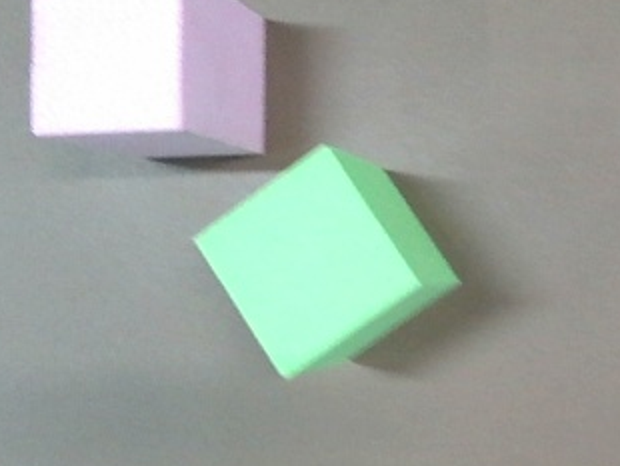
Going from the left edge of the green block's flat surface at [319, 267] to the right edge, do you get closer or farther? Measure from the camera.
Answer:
Closer
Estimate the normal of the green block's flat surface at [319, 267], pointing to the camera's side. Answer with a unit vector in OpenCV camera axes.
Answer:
[-0.40, -0.05, -0.92]
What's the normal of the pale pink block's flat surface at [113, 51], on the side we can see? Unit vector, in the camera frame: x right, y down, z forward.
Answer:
[-0.42, -0.05, -0.91]
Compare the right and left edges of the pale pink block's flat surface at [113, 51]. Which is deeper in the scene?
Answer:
Left
